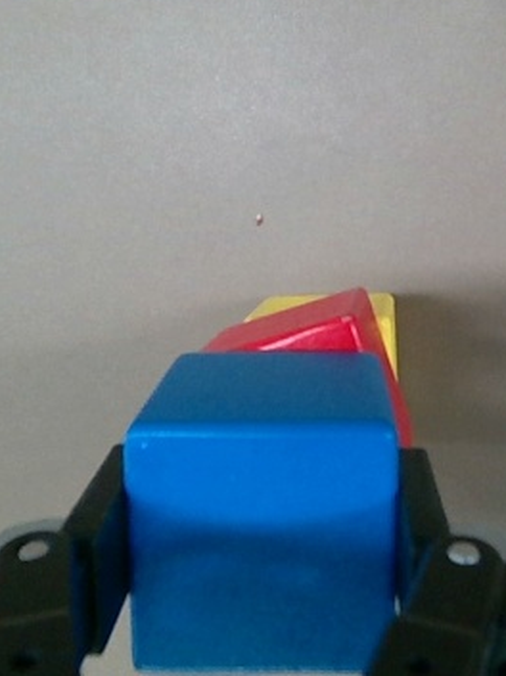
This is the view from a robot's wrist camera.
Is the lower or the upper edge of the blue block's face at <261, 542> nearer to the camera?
Upper
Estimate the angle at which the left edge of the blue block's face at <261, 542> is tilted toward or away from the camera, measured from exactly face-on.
4 deg away
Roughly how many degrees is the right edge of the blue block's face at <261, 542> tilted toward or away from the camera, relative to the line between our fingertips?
0 deg
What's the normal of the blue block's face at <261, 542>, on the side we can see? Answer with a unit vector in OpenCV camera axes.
x=-0.08, y=0.20, z=-0.98
